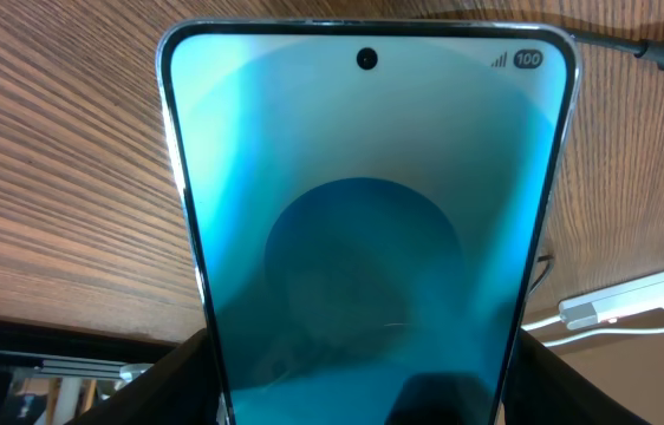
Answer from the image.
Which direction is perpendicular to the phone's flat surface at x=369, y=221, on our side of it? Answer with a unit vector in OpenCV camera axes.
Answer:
[-0.11, 0.40, -0.91]
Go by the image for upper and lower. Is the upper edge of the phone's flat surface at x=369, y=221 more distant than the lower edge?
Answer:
No.
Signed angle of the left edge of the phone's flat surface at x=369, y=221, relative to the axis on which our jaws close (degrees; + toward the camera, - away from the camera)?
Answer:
-1
